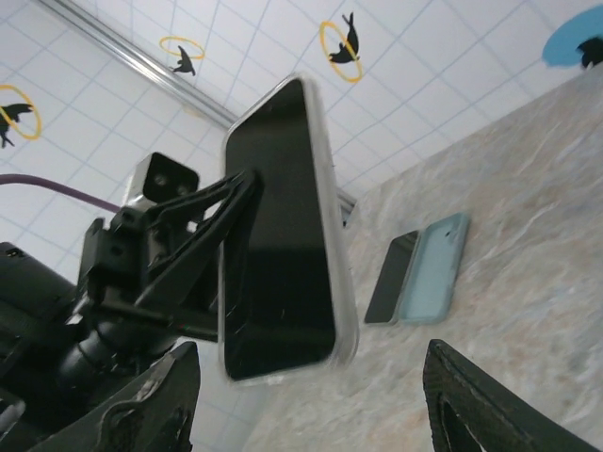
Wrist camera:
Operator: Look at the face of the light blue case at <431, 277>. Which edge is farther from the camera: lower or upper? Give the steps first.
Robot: Normal (right, down, forward): x=-0.82, y=-0.53, z=-0.23
Result: upper
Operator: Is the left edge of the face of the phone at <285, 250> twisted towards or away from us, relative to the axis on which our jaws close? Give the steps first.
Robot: Normal (right, down, forward): x=-0.69, y=-0.28, z=-0.67
Line between the fingertips: x=1.00, y=-0.01, z=-0.03
Result: away
